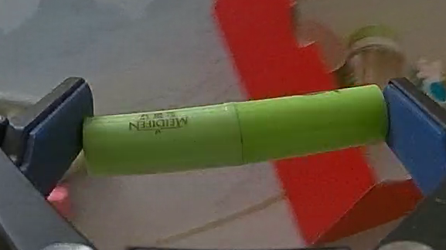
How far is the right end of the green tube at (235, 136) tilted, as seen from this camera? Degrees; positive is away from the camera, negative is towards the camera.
6

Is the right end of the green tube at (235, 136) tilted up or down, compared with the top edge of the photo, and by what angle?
up by 7 degrees

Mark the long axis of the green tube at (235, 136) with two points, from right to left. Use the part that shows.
(386, 112) and (83, 151)

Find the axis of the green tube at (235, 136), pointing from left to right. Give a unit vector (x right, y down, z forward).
x=0.99, y=-0.12, z=0.07

